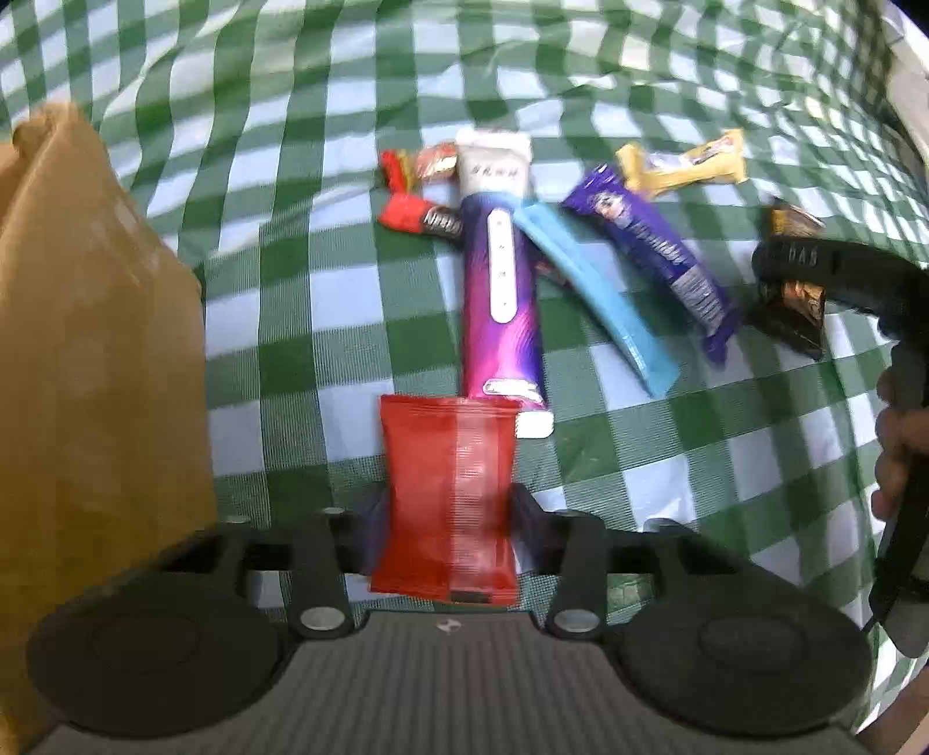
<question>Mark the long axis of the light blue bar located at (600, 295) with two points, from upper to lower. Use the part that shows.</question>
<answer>(521, 205) and (672, 390)</answer>
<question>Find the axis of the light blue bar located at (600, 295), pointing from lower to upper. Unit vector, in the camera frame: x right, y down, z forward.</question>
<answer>x=-0.63, y=-0.78, z=0.06</answer>
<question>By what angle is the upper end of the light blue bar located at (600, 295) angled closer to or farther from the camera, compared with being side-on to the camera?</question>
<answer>0°</answer>
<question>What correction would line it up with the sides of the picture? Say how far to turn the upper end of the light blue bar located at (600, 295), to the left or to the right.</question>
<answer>turn it right by 39°</answer>
